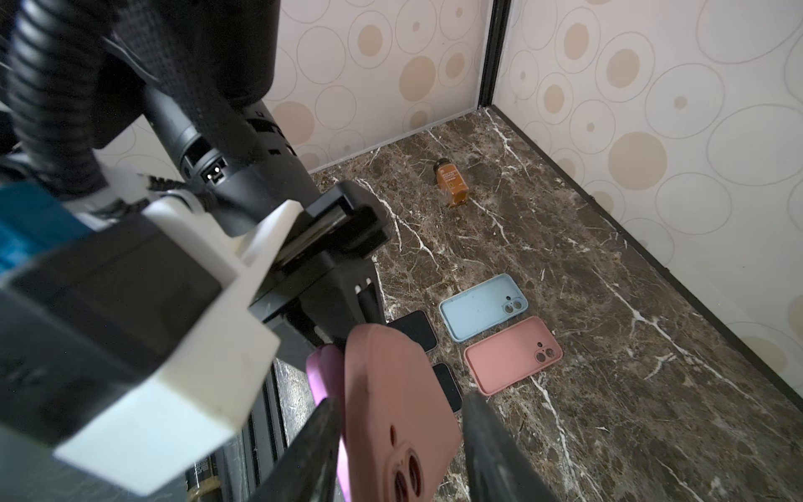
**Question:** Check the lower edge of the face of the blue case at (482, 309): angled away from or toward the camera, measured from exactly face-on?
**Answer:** toward the camera

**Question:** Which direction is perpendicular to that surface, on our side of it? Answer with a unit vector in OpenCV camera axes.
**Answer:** x=-0.07, y=-0.53, z=-0.85

